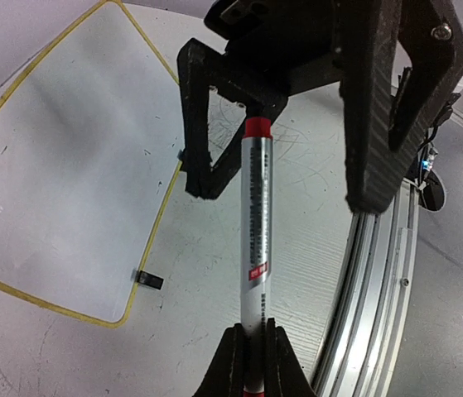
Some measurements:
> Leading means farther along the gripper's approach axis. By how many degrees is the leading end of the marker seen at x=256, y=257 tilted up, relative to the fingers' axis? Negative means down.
57
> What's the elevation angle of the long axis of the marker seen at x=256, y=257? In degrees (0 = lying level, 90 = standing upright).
21°.
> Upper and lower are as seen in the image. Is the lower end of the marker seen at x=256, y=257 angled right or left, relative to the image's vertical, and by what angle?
1° left.
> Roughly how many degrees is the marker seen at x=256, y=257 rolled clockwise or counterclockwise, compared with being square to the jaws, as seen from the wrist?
2° clockwise.
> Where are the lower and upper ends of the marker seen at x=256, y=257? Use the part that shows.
x=253, y=396 and x=259, y=117
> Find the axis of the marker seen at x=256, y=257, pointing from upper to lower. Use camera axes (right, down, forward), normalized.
[-0.03, 0.99, -0.10]
